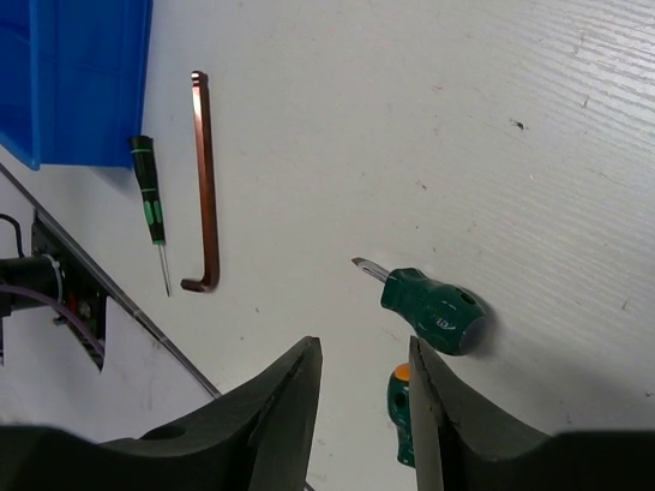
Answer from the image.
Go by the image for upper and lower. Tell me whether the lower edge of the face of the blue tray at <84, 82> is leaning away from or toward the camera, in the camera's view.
away
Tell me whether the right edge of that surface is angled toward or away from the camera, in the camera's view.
away
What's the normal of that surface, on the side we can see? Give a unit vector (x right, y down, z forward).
(0.71, 0.42, -0.57)
